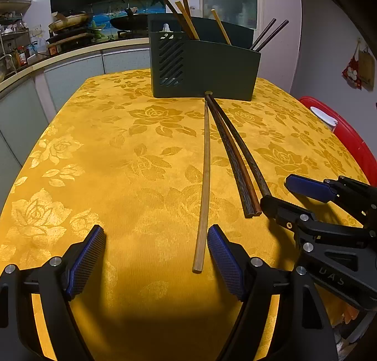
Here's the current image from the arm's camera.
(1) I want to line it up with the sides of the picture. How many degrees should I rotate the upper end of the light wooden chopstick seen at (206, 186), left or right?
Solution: Turn it 3° left
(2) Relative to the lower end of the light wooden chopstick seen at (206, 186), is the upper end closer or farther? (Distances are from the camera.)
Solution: Farther
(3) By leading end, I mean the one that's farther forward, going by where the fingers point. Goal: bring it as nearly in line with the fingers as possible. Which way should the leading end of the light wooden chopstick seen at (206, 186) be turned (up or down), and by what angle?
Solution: Turn it 36° down
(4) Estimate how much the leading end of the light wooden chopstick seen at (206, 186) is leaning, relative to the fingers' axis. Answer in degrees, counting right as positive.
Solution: 16
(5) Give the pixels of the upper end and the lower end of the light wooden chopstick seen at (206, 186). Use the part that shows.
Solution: (205, 100) and (197, 273)
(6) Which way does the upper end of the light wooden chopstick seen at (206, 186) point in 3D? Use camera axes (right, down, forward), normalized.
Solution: x=0.10, y=-0.74, z=0.67
